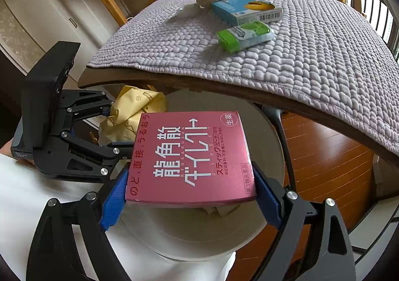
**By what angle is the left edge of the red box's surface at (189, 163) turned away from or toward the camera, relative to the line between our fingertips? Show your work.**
Normal (right, down, forward): x=0.04, y=-0.48, z=-0.87
Line between the fingertips: x=1.00, y=0.00, z=0.04
Result: 0°

